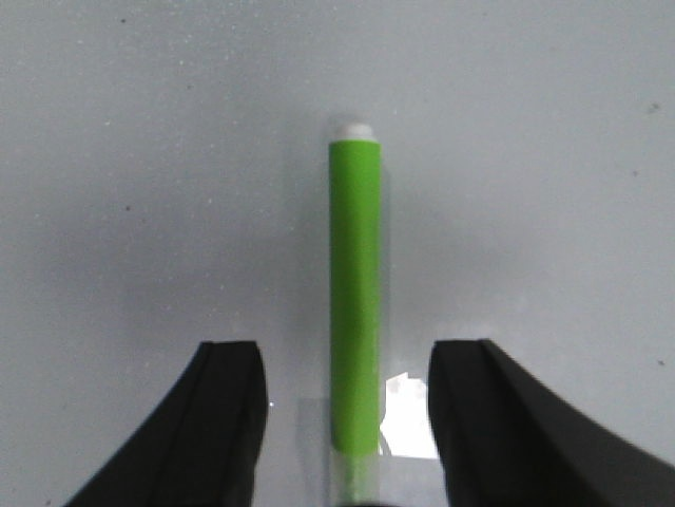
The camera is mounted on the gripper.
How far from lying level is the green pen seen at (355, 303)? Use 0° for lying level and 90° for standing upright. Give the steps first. Ends: lower (356, 500); upper (355, 124)
Axis, upper to lower (right, down, forward): [0.00, 0.99, 0.11]
Up: [0.00, 0.04, -1.00]
Result: 4 degrees
